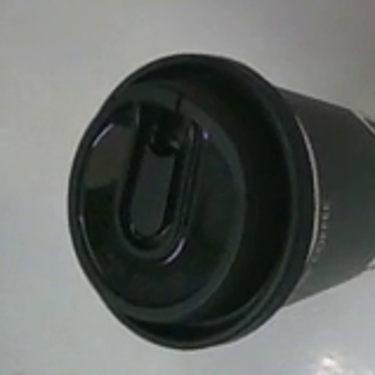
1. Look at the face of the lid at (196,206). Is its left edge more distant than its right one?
yep
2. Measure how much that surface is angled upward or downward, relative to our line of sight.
down by 5°
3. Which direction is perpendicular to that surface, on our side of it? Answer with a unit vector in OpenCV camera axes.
x=-0.62, y=0.05, z=-0.78
